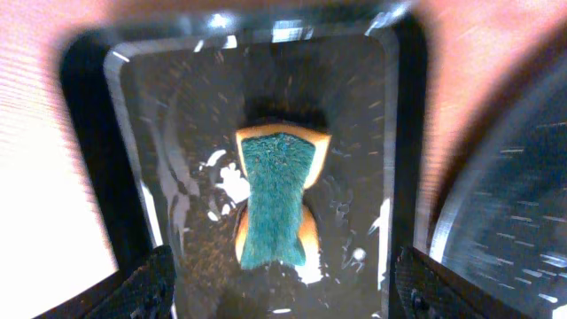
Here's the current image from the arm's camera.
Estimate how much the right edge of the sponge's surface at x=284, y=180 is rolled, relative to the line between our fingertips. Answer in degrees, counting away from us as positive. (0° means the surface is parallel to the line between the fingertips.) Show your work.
Normal (right, down, forward): x=-0.04, y=0.23, z=-0.97
Line between the fingertips: x=1.00, y=0.01, z=-0.01
Result: -2

